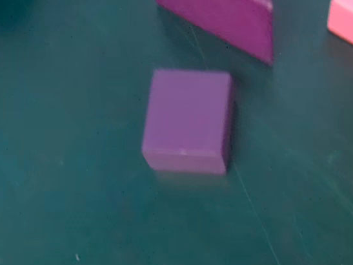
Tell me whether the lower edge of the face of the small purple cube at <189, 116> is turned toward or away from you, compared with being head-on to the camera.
toward
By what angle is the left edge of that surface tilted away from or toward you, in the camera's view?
away by 11°
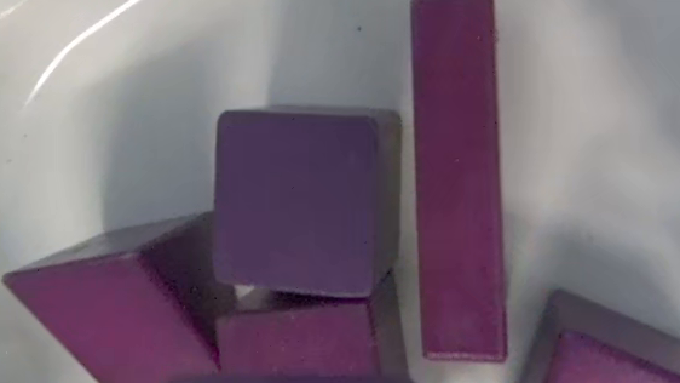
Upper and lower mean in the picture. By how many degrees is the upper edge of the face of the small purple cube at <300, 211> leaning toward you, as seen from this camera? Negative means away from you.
7
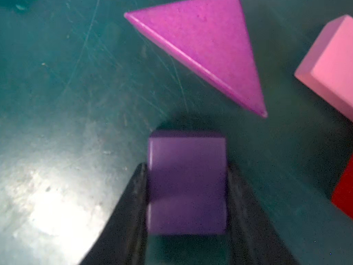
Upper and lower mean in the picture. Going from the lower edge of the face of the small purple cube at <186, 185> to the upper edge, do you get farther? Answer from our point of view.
no
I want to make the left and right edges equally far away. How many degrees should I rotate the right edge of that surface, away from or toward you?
turn it toward me by 2°
